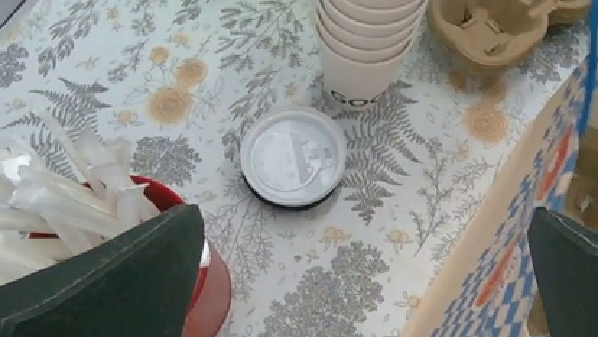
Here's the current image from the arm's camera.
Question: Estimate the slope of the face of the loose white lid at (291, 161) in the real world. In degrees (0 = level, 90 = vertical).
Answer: 3°.

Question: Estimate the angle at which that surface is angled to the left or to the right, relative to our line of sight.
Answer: Right by 2°.

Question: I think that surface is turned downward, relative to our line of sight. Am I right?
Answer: No.

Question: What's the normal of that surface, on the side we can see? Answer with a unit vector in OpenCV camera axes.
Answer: x=0.05, y=-0.35, z=-0.93

